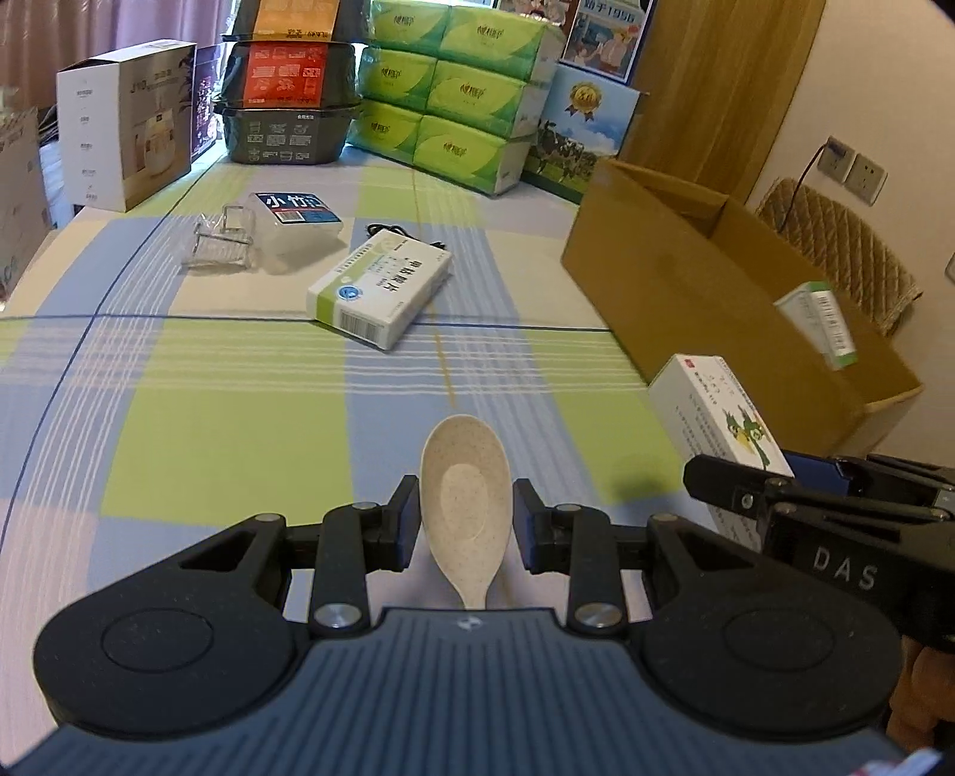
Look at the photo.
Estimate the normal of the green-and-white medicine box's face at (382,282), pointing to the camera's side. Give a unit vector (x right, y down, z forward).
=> (0.24, -0.67, -0.70)
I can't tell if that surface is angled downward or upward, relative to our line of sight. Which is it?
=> up
